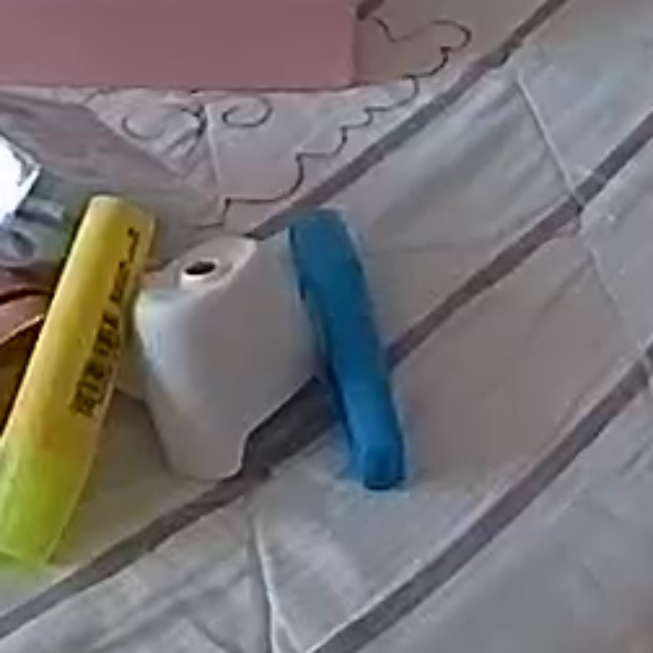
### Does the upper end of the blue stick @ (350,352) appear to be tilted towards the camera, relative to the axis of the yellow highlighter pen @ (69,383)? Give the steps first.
Ends: upper (316,210); lower (385,493)
Axis, lower to upper (right, down, forward): [-0.17, -0.73, 0.67]
Other ends: upper (122,197); lower (14,565)
Other axis, lower to upper: [0.17, -0.96, 0.23]
Result: nope

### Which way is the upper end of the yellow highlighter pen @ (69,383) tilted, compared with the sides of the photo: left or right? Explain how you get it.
Ends: upper (122,197); lower (14,565)
Result: right

